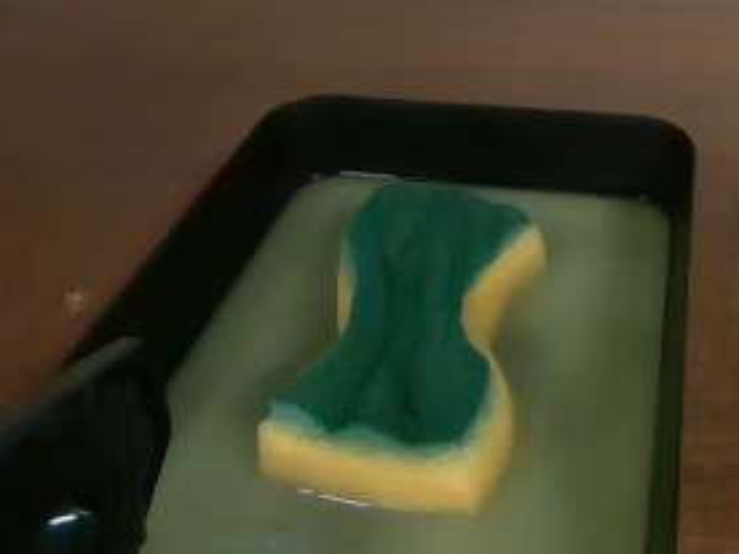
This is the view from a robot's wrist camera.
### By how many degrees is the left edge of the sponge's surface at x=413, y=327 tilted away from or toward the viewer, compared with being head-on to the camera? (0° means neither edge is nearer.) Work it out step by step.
Normal (right, down, forward): (-0.13, -0.71, -0.69)
Result: 8 degrees away from the viewer

